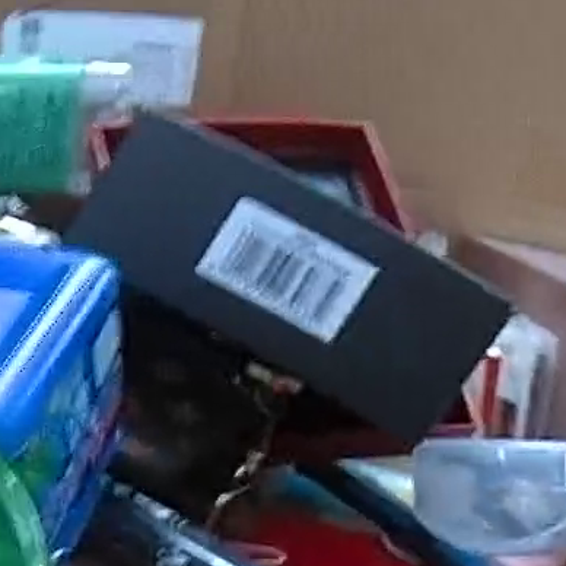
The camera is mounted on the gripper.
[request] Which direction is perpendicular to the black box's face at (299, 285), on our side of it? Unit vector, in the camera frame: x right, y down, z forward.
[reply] [-0.08, -0.07, -0.99]
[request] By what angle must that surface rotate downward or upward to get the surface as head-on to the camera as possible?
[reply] Turn it 4 degrees downward.
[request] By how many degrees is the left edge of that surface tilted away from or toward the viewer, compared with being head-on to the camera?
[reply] 4 degrees away from the viewer.
